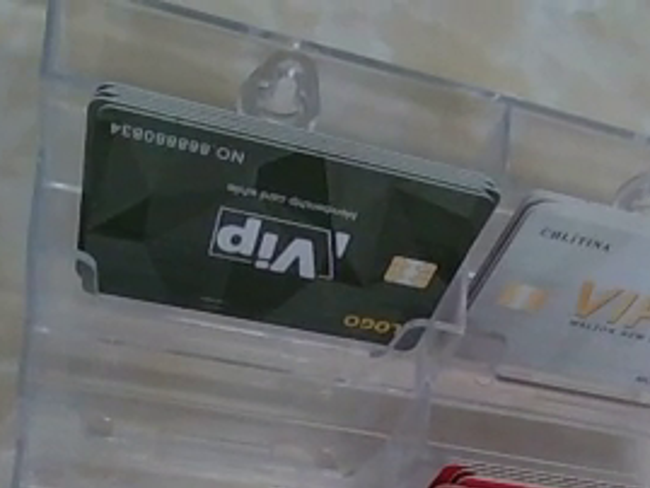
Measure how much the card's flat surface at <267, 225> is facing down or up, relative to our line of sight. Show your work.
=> Normal (right, down, forward): x=0.02, y=0.70, z=-0.72
Result: Down by 43°
